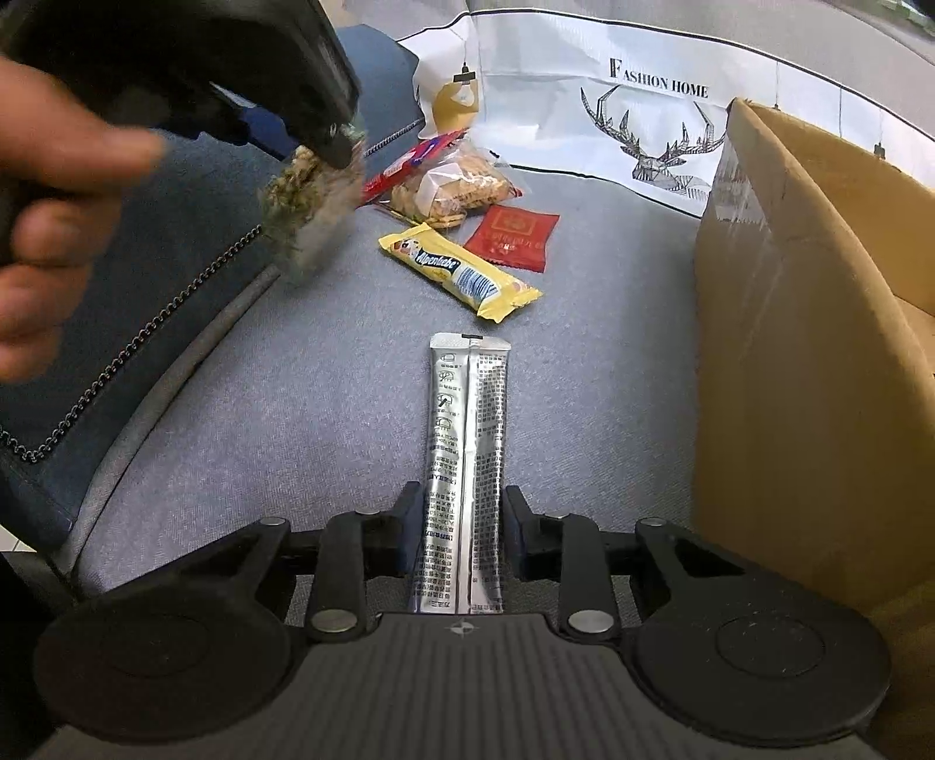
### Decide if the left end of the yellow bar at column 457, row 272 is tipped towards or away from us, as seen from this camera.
Away

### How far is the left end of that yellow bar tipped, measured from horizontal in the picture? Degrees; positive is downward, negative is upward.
-31

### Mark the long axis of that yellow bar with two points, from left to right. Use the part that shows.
column 383, row 230 and column 529, row 316

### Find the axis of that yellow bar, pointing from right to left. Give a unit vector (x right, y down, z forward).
(-0.66, -0.53, 0.53)

